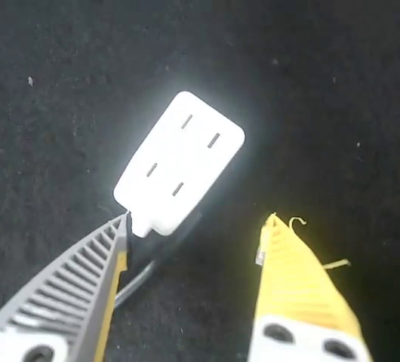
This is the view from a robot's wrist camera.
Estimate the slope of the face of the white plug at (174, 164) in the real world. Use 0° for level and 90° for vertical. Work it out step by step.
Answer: Normal (right, down, forward): x=-0.05, y=-0.07, z=-1.00
Up: x=0.00, y=-0.08, z=-1.00
Result: 3 degrees
